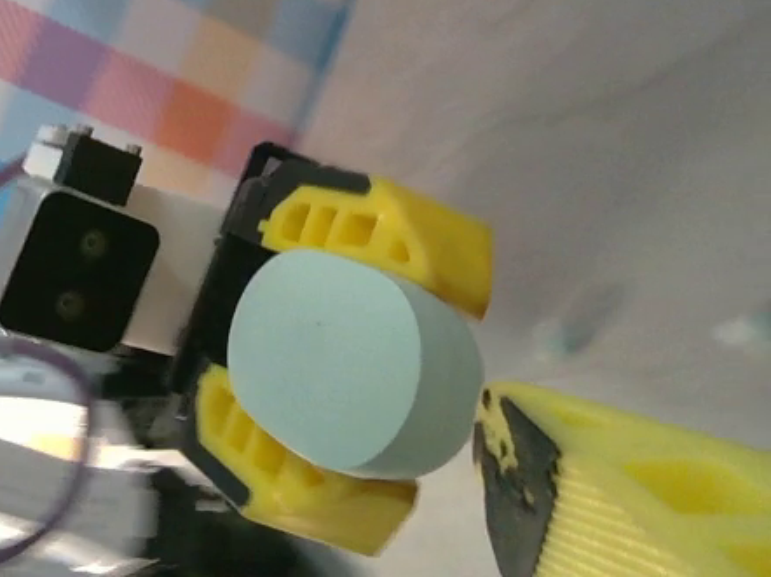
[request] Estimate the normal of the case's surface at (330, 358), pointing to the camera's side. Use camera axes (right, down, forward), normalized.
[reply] x=-0.58, y=-0.18, z=-0.79
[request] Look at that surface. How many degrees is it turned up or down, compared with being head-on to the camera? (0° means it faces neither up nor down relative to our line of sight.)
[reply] 9 degrees up
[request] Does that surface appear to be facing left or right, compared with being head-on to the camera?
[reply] left
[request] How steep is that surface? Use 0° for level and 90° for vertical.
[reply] 16 degrees
